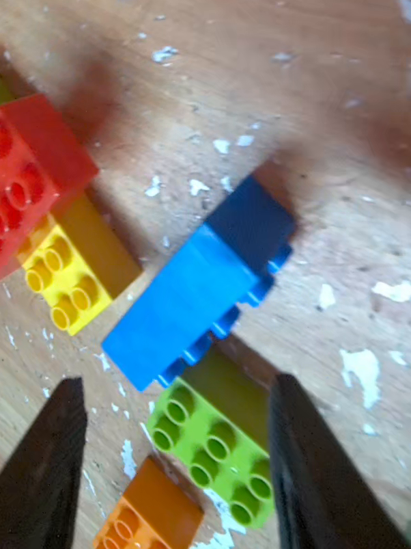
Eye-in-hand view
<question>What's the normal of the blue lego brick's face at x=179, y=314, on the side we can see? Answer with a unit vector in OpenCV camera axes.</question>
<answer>x=-0.45, y=0.49, z=-0.75</answer>
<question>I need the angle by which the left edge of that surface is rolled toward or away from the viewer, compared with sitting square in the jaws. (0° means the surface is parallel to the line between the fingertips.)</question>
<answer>away from the viewer by 29°</answer>
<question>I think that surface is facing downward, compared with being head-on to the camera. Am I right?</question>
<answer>yes</answer>
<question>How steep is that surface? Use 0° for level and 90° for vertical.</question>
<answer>1°</answer>
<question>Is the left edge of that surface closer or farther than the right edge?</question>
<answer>farther</answer>
